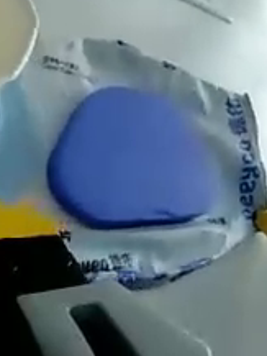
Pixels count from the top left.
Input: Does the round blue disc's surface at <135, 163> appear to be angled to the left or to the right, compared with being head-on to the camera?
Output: Right.
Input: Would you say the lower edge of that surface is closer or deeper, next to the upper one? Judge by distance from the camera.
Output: Closer.
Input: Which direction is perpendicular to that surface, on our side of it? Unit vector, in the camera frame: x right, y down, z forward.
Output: (0.62, -0.29, -0.73)
